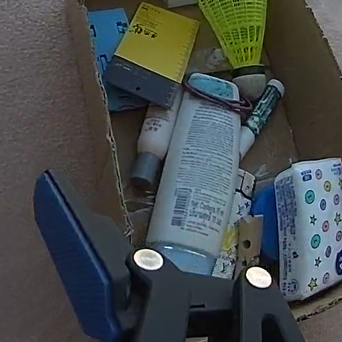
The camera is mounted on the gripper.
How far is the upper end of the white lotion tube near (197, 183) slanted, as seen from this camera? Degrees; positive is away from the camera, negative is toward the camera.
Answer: 25
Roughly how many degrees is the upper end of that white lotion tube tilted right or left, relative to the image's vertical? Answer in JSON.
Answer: {"direction": "right", "degrees": 11}
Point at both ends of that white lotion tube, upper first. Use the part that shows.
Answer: (210, 93) and (174, 270)
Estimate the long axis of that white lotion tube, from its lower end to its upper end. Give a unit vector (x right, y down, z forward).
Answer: x=0.18, y=-0.89, z=0.42
